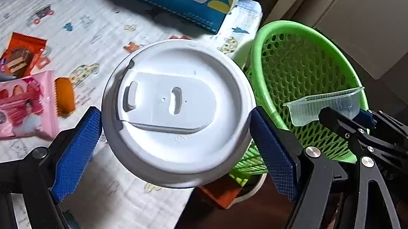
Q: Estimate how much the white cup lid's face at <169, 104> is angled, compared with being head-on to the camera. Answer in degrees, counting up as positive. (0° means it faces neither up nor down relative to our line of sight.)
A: 14
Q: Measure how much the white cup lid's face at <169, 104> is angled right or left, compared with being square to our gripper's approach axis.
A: 9° right
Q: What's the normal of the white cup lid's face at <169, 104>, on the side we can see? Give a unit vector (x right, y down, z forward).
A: x=0.25, y=-0.20, z=-0.95
